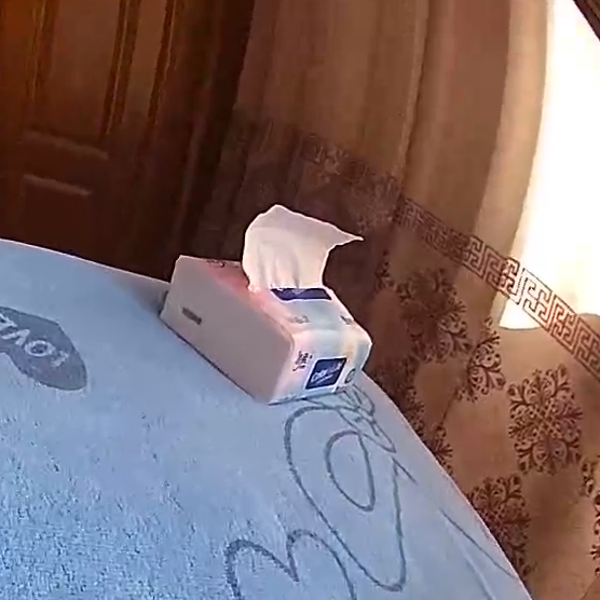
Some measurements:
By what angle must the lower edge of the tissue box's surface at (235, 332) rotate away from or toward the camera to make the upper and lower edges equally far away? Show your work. Normal (right, down, forward): x=-0.43, y=-0.05, z=-0.90
Result: 0 deg.
